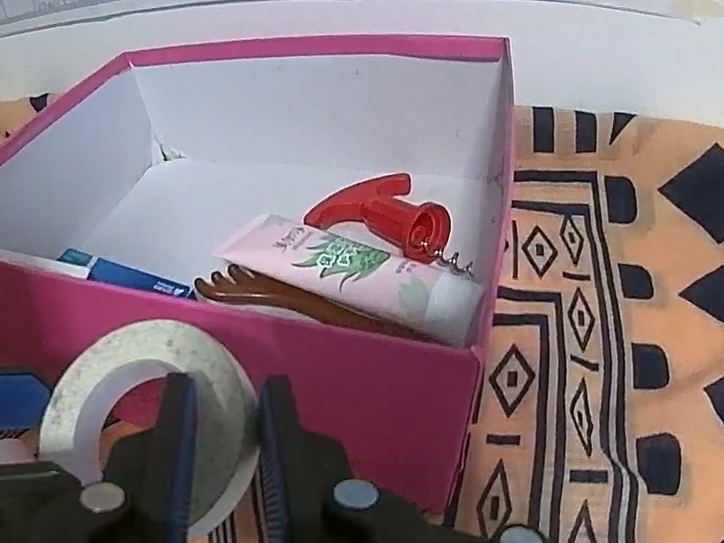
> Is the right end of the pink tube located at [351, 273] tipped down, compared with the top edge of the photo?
yes
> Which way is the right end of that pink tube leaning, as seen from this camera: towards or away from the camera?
towards
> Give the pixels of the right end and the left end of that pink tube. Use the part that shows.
[478, 319] and [224, 228]
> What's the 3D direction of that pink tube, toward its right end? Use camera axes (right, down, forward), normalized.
[0.86, 0.30, -0.42]
